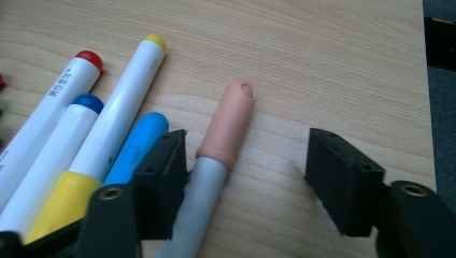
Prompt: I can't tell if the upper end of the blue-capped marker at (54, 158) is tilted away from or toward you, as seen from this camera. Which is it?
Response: away from me

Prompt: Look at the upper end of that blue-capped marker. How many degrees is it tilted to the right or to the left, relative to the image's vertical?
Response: to the right by 30°

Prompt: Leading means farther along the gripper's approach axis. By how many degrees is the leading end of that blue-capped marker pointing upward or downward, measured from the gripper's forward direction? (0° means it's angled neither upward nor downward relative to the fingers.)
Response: upward by 42°

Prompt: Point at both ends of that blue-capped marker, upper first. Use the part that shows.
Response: (91, 94) and (7, 237)

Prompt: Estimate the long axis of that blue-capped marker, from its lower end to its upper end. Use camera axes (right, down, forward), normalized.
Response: (0.17, -0.86, 0.49)

